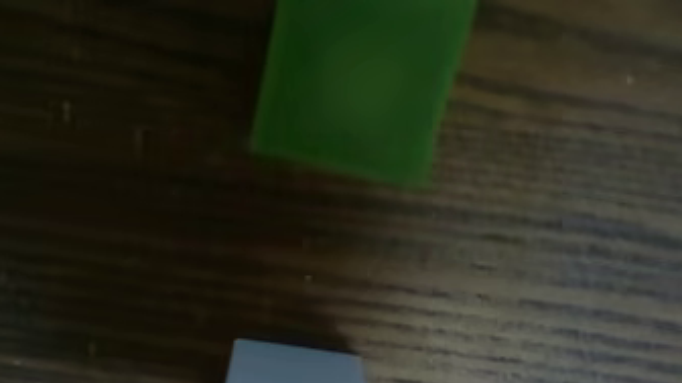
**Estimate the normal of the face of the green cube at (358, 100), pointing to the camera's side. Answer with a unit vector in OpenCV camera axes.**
(-0.04, 0.11, -0.99)

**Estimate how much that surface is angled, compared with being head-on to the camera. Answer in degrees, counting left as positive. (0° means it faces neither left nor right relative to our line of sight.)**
1

